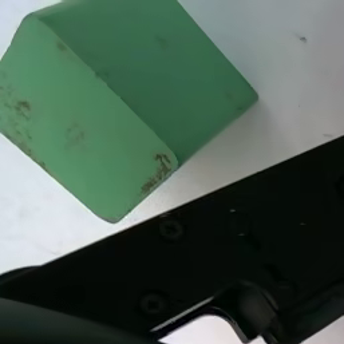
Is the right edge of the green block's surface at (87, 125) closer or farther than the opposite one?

closer

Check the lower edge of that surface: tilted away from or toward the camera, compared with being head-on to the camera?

away

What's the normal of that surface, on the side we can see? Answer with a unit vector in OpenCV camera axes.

(-0.54, 0.49, -0.69)

